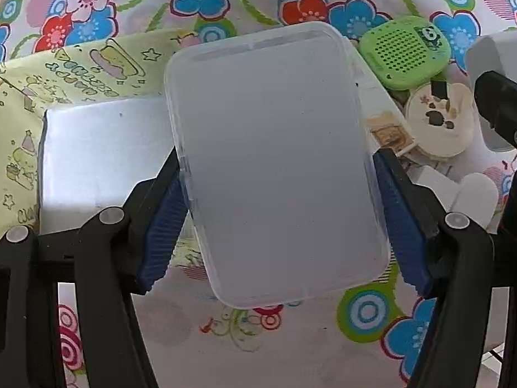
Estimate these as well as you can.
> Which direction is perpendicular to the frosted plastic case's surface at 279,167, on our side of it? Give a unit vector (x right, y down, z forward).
x=-0.06, y=0.19, z=-0.98
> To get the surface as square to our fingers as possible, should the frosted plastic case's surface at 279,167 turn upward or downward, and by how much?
Turn it down by 27 degrees
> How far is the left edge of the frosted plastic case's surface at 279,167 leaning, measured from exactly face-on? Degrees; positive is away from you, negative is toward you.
0
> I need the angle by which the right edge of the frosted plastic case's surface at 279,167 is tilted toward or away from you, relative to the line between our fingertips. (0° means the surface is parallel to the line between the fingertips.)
Toward by 1 degree
